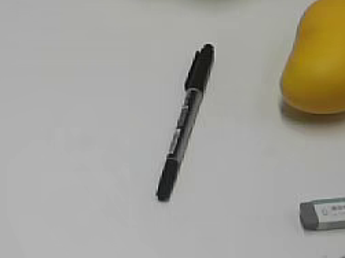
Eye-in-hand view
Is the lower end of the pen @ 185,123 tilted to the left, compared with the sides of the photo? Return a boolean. true
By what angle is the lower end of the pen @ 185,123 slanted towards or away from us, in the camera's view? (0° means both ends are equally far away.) 42 degrees towards
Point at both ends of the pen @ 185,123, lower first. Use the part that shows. 161,201 and 208,44
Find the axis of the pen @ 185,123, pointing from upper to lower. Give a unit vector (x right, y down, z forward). (-0.23, 0.73, -0.65)
